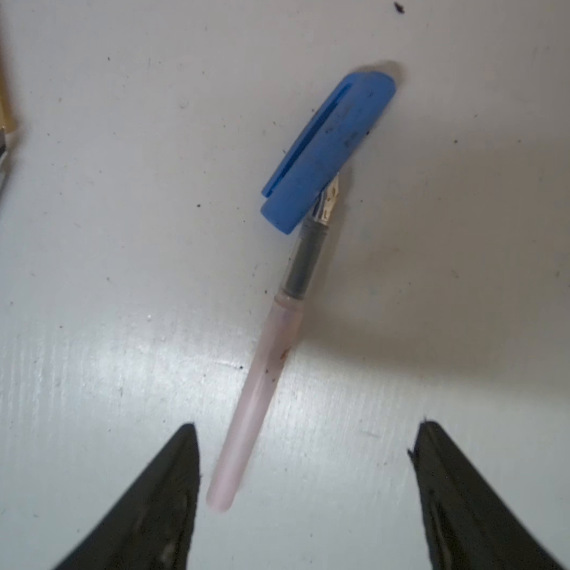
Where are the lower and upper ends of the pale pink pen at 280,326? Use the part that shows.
215,510 and 334,176
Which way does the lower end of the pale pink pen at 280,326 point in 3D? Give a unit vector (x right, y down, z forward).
x=-0.33, y=0.89, z=0.32
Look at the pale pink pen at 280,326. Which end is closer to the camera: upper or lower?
upper
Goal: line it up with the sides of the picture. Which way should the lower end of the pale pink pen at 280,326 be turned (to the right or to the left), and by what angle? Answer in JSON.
{"turn": "right", "degrees": 20}
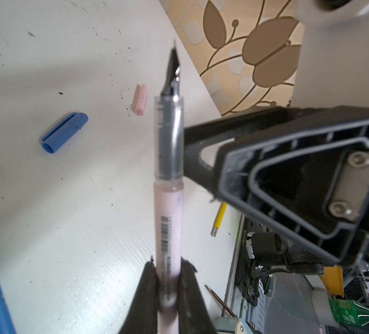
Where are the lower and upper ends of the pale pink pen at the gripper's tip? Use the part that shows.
167,333 and 169,48
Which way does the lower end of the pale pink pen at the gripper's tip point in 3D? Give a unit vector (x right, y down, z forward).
x=-0.03, y=0.96, z=0.26
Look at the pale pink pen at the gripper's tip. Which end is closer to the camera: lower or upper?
upper
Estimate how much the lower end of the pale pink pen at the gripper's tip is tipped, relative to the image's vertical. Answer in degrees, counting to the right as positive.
0
